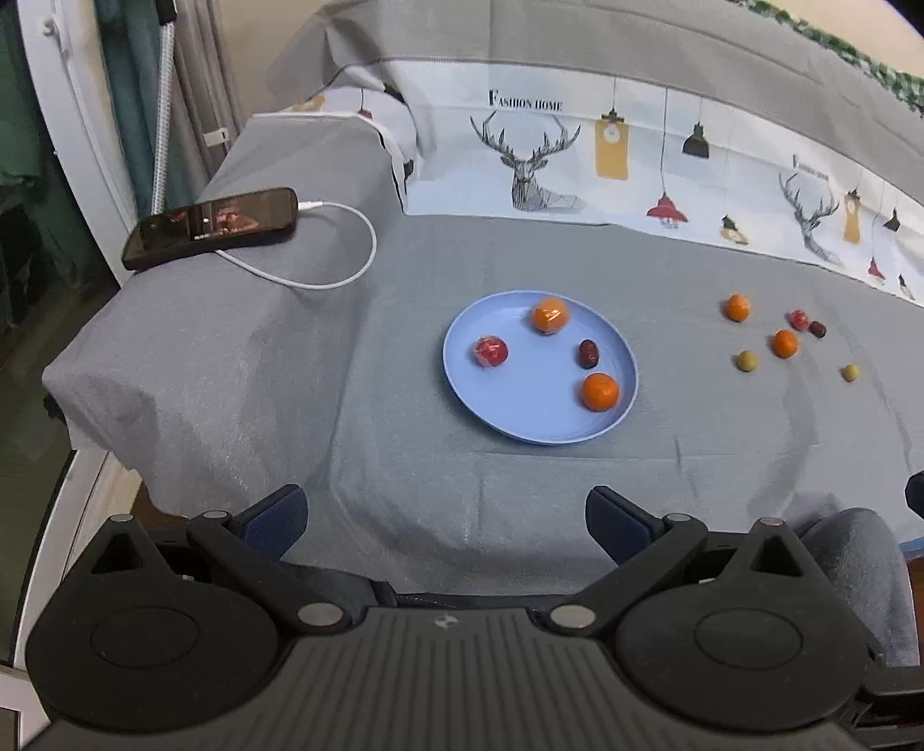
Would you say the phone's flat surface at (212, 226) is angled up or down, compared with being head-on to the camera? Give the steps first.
Normal (right, down, forward): (0.15, -0.59, -0.79)
Result: Up.

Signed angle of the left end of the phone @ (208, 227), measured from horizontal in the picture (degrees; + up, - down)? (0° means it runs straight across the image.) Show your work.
Ends: left (120, 252); right (298, 208)
Result: -14

